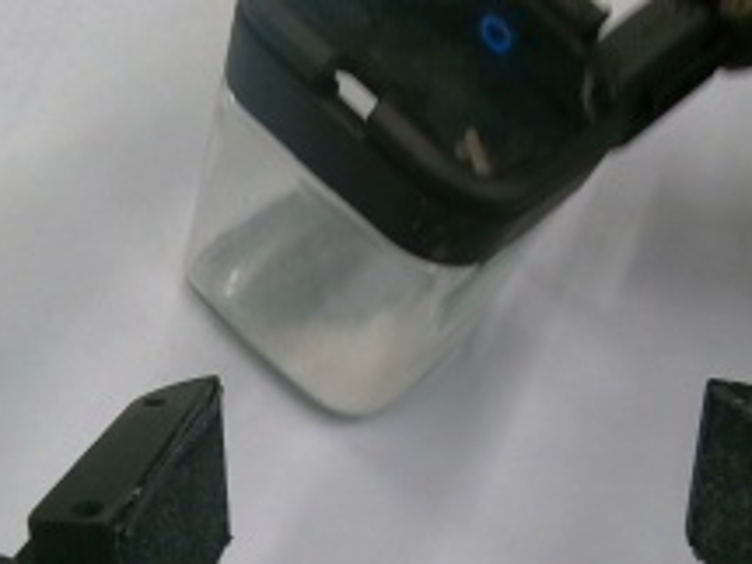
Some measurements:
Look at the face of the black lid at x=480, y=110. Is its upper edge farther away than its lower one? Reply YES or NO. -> YES
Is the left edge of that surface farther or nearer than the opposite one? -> nearer
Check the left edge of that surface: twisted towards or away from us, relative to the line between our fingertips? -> towards us
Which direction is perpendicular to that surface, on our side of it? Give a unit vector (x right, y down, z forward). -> [0.35, -0.56, -0.75]
